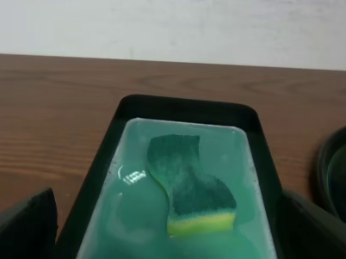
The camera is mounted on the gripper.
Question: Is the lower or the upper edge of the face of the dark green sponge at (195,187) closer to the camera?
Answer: the lower edge

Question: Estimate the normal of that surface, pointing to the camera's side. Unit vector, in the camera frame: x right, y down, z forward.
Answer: [0.06, -0.79, -0.61]

